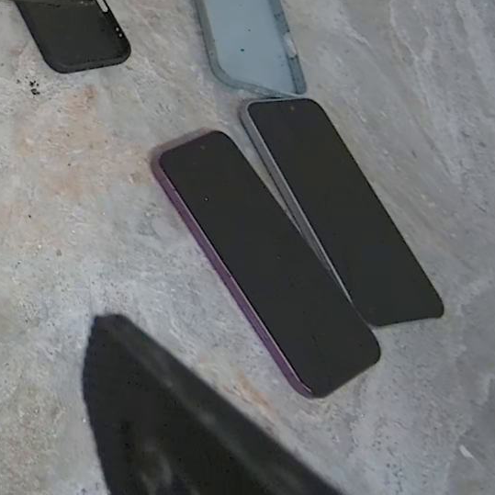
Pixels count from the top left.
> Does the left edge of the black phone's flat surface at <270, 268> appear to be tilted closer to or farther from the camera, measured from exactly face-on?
Closer.
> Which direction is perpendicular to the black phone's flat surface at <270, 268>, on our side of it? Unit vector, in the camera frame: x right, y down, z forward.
x=0.64, y=-0.33, z=-0.70
